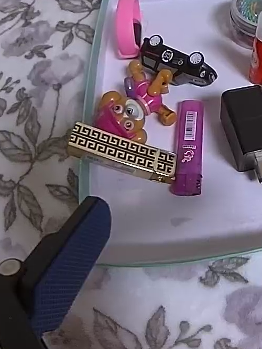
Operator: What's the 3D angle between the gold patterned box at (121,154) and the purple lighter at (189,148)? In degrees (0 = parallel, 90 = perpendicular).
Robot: 82 degrees.
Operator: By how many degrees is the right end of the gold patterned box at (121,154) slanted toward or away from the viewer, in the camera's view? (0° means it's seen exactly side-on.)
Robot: 4 degrees away from the viewer.
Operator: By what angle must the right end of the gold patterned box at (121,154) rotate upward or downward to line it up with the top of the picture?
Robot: Turn it 19 degrees upward.
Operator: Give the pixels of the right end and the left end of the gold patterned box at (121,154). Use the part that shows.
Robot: (176,172) and (68,134)
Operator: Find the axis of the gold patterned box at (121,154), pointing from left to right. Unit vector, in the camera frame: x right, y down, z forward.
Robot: (0.95, 0.30, 0.10)
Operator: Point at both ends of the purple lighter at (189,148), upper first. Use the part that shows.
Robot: (191,100) and (188,196)
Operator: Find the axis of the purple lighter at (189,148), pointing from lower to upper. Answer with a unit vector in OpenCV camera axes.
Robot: (0.11, -0.93, 0.36)
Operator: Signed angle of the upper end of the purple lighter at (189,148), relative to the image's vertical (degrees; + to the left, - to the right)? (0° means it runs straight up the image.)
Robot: -2
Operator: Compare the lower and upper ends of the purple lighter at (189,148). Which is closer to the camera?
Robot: The lower end.
